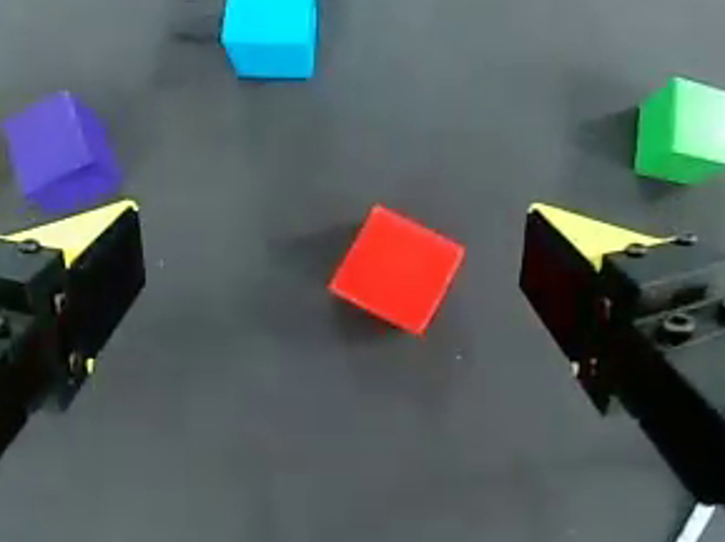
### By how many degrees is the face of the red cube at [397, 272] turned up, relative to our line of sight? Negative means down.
3

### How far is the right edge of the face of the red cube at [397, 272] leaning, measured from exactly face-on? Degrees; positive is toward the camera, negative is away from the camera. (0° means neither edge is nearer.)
-6

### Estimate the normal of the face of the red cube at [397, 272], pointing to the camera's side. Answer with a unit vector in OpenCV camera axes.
x=0.04, y=-0.05, z=-1.00

